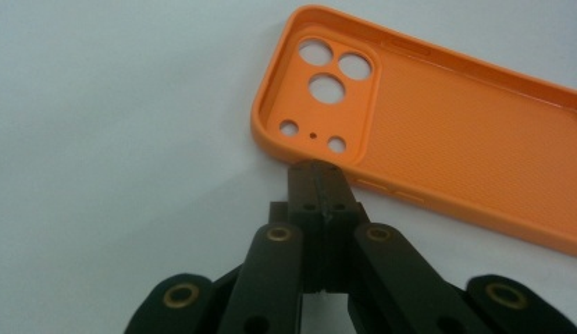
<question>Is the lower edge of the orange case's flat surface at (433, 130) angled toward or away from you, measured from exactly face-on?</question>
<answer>Toward</answer>
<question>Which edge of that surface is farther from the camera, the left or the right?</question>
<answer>Right</answer>
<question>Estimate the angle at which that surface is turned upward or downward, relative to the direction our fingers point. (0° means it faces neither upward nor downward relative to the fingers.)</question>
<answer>41° up</answer>
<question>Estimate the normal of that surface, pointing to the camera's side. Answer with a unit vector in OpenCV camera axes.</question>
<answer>[0.11, -0.39, -0.91]</answer>
